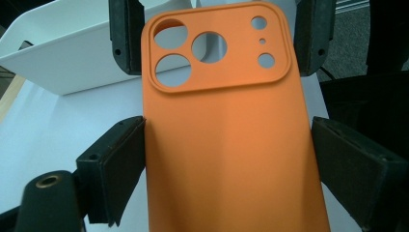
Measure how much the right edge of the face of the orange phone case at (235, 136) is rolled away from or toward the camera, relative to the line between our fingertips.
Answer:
toward the camera by 2°
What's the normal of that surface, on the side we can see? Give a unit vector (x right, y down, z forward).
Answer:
[-0.04, -0.20, -0.98]
